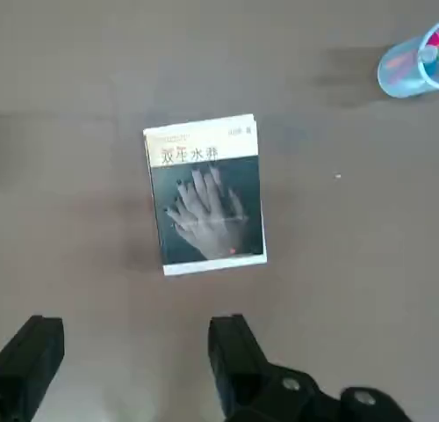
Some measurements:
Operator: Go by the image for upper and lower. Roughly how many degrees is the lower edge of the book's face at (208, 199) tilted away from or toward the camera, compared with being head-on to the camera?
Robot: 8 deg away
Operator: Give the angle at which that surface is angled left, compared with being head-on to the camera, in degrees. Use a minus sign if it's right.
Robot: -5
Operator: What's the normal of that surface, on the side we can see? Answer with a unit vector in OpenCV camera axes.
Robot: x=0.11, y=0.17, z=-0.98
